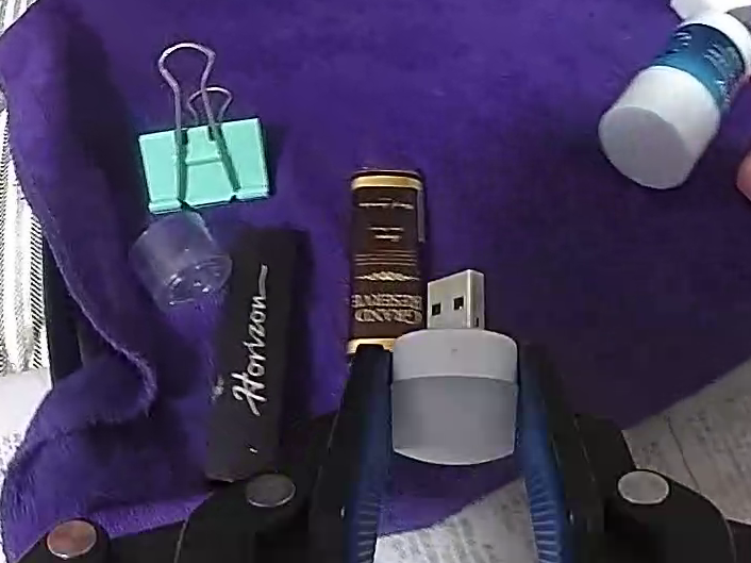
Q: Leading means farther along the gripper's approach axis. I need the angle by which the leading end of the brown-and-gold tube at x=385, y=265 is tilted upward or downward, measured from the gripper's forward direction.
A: up by 42°
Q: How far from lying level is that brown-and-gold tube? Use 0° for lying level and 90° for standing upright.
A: 1°
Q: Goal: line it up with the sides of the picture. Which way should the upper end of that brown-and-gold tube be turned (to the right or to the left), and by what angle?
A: turn it left by 2°
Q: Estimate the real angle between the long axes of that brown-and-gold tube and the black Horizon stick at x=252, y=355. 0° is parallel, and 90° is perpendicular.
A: 7°
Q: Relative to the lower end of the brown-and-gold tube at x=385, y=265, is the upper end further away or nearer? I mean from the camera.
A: further away
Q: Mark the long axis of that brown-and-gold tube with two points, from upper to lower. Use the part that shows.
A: x=388, y=171 and x=383, y=360
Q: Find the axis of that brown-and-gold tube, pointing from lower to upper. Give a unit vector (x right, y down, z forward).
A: [0.03, -0.91, 0.42]
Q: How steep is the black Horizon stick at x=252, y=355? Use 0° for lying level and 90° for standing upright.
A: 7°
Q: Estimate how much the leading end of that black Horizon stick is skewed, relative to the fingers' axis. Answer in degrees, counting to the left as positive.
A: 0
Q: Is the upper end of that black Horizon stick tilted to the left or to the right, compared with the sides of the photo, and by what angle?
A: right by 9°
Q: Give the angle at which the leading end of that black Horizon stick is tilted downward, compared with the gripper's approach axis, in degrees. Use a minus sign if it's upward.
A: -36
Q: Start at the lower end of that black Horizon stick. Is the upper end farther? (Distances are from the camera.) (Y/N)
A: Y
